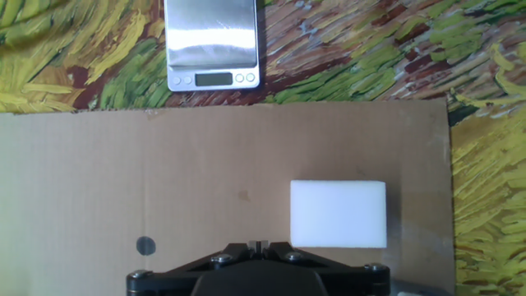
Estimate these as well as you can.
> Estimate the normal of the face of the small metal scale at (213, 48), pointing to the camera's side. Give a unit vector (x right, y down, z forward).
[0.01, 0.01, -1.00]
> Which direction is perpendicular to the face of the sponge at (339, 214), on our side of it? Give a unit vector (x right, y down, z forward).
[-0.04, -0.06, -1.00]
